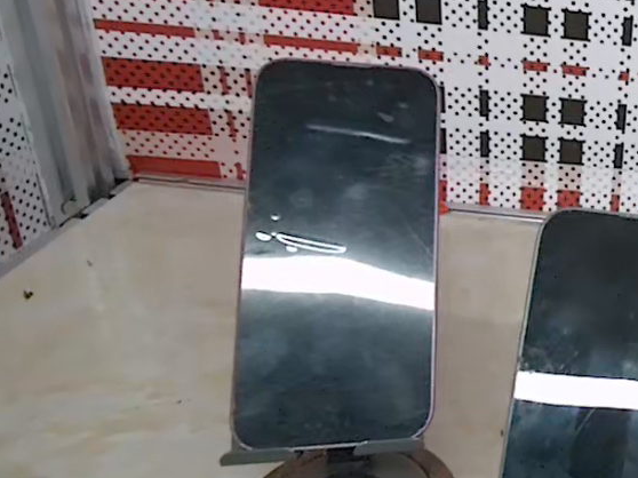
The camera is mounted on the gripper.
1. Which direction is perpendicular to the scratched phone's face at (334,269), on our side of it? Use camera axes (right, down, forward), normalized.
(-0.17, -0.16, -0.97)
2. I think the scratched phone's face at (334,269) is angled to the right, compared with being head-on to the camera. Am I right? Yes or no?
No.
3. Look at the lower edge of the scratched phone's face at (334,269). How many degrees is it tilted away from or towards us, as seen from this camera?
Towards us by 7°.
